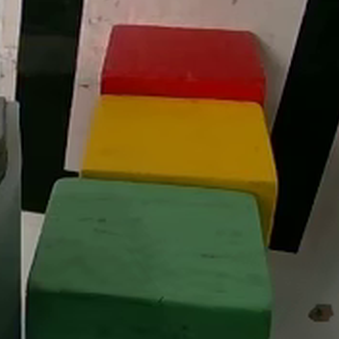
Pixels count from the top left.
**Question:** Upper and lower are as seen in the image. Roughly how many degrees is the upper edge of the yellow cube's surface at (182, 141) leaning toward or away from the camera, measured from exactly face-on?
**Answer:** 64 degrees away

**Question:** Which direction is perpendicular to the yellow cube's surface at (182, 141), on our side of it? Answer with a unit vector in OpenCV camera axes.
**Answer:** x=0.07, y=-0.88, z=-0.46

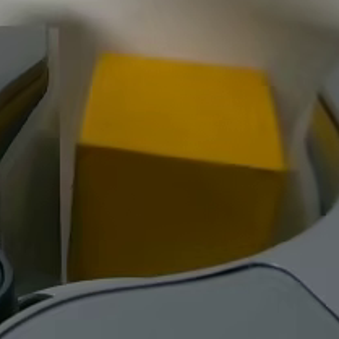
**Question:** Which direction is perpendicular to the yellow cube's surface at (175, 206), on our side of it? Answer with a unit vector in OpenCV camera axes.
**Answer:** x=-0.03, y=0.40, z=-0.91

